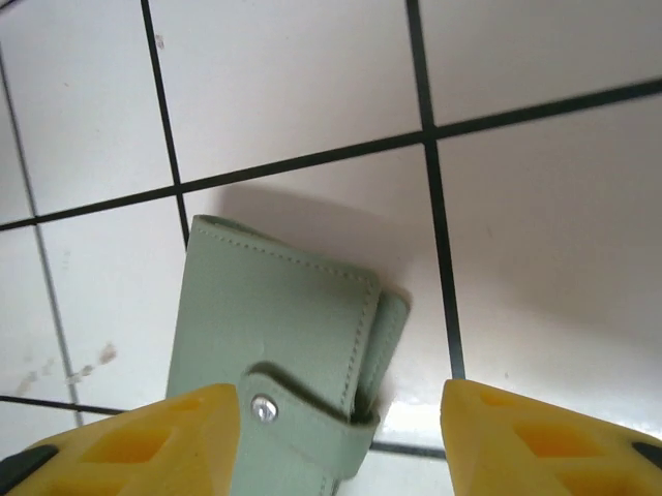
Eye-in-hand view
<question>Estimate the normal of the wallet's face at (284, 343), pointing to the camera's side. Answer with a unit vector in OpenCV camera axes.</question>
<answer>[-0.50, 0.10, -0.86]</answer>
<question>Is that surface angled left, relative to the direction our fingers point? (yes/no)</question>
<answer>Yes</answer>
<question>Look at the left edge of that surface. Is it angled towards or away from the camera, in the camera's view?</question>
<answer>Away</answer>
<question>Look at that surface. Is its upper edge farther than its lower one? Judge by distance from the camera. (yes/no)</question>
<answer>No</answer>
